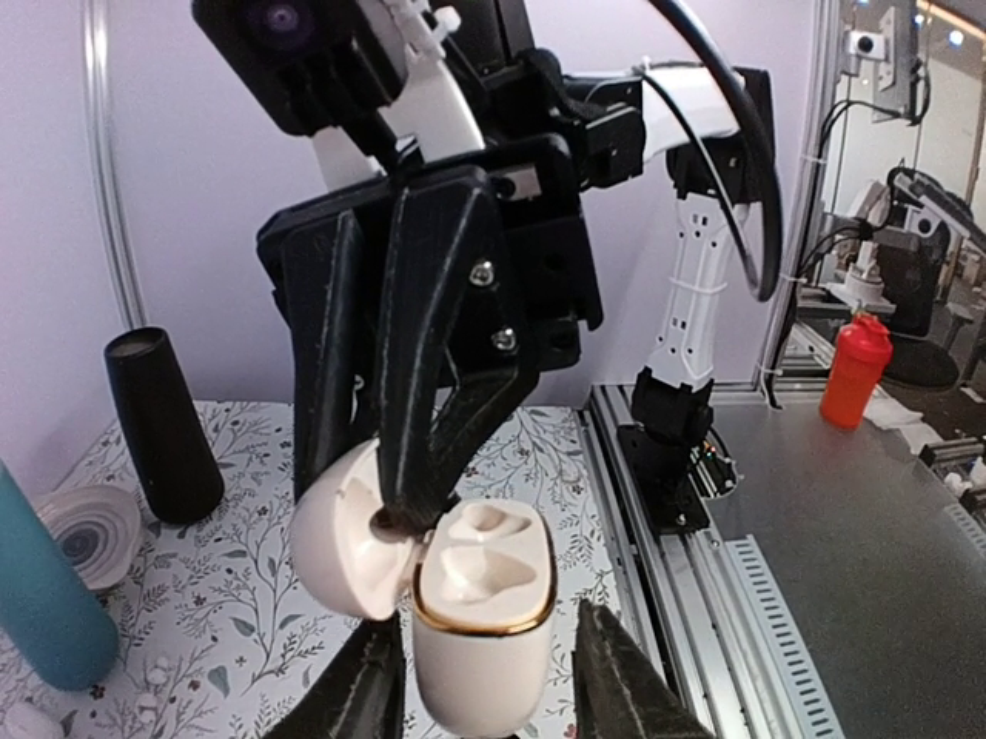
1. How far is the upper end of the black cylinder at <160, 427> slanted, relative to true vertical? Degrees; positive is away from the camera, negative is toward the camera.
3
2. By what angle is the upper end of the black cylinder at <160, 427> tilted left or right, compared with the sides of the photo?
20° left.
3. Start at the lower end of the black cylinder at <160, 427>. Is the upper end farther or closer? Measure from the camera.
Closer.
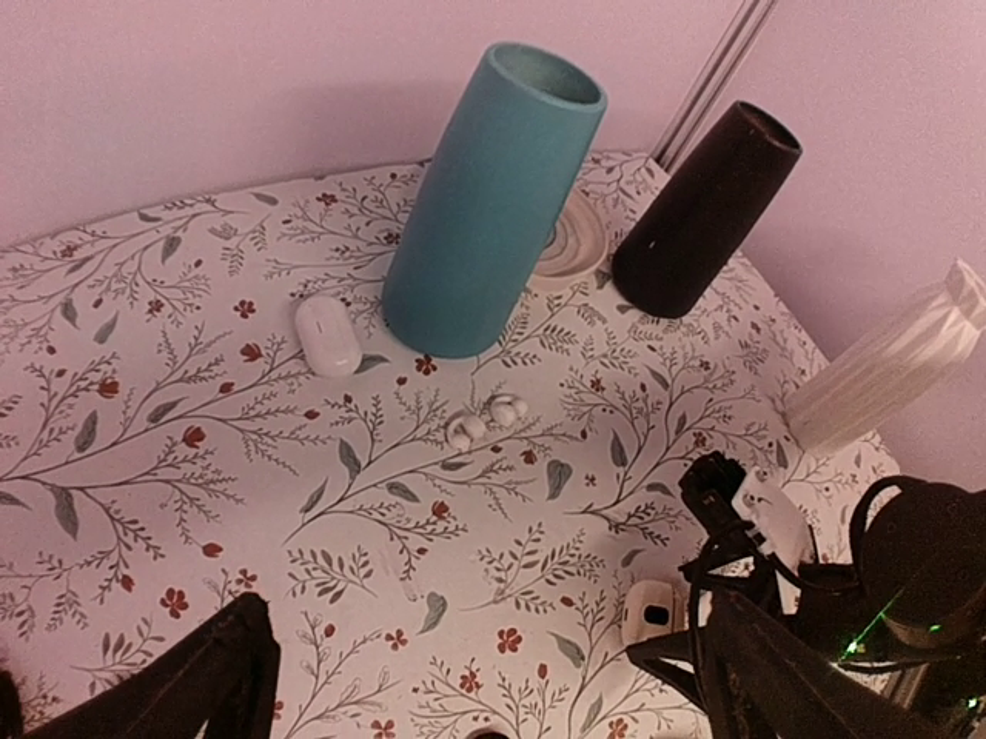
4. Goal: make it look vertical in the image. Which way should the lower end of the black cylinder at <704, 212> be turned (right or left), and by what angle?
Turn it 37° right.
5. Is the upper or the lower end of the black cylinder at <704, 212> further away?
Lower.
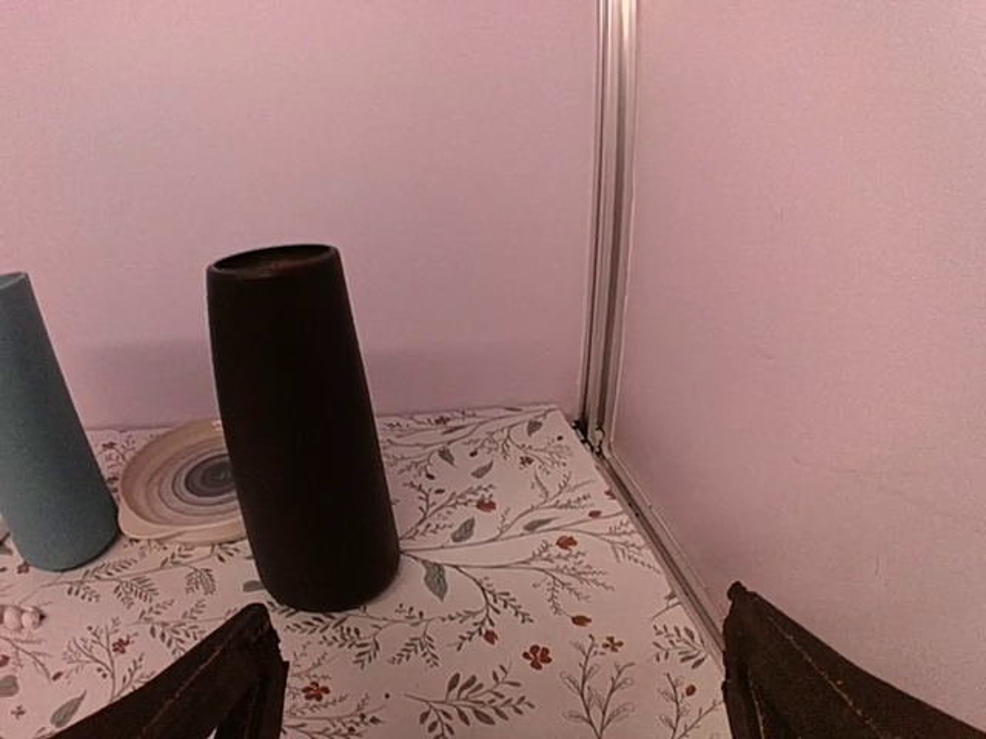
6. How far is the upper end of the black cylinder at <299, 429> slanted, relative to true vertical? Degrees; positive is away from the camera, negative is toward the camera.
3
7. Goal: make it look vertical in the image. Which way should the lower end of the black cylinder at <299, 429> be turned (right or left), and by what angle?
Turn it 11° left.
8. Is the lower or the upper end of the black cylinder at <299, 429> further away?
Lower.
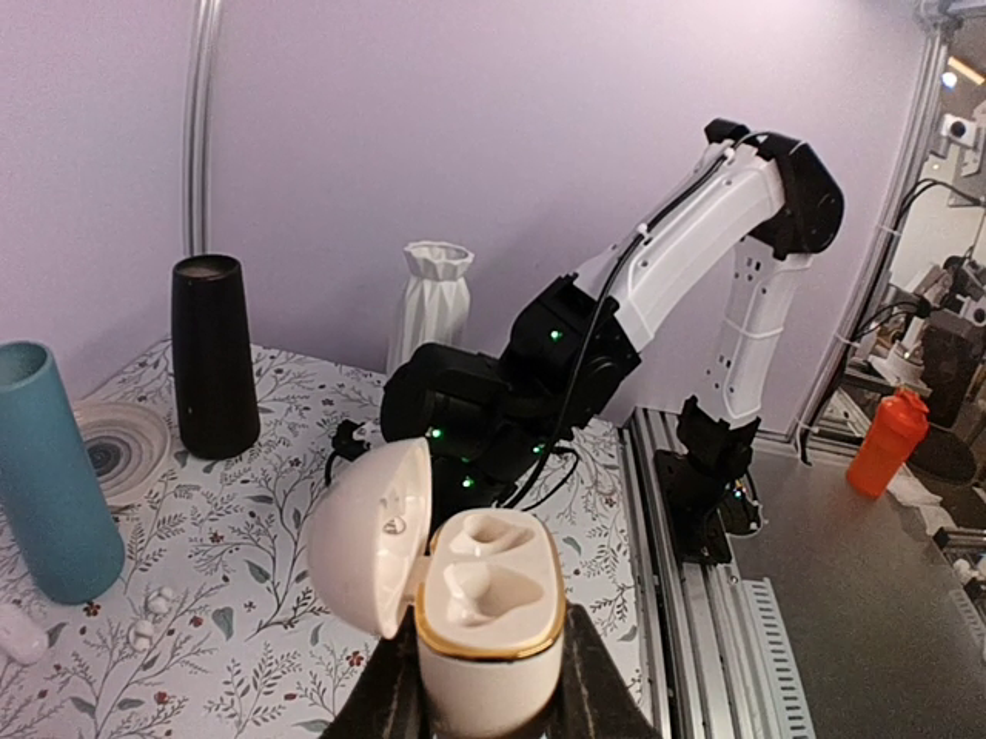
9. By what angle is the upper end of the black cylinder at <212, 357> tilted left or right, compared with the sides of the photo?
5° left.
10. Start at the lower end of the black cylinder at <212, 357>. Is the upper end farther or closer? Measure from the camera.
Closer.
